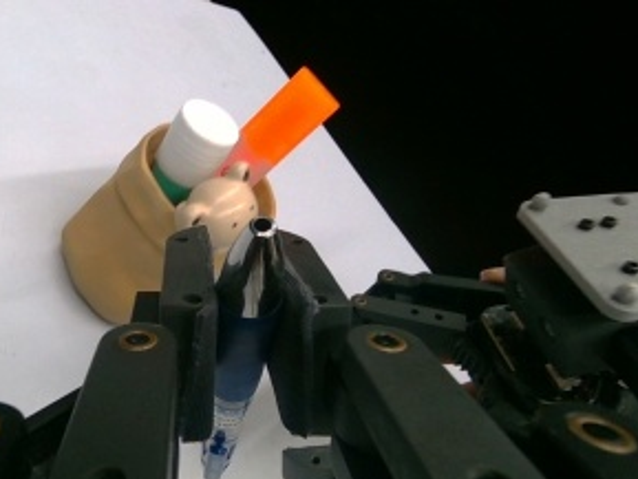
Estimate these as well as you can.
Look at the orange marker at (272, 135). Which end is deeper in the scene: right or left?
Left
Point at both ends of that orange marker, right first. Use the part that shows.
(323, 85) and (225, 181)
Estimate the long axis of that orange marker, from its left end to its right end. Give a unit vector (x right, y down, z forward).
x=0.74, y=-0.61, z=-0.27
